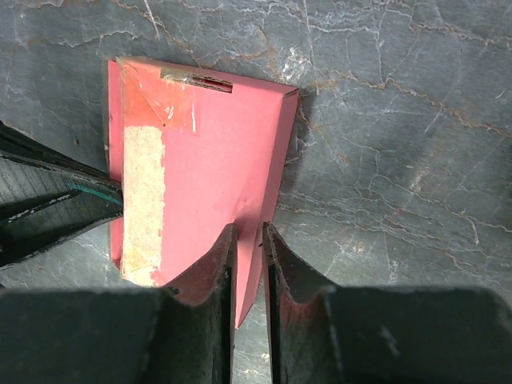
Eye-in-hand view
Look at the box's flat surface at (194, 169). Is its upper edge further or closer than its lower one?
closer
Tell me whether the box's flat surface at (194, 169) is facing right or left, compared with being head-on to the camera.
left
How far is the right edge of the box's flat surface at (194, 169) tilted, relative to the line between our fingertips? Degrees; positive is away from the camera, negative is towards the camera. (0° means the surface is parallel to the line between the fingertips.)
-20
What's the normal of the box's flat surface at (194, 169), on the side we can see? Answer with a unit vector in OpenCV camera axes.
x=-0.33, y=0.32, z=-0.89
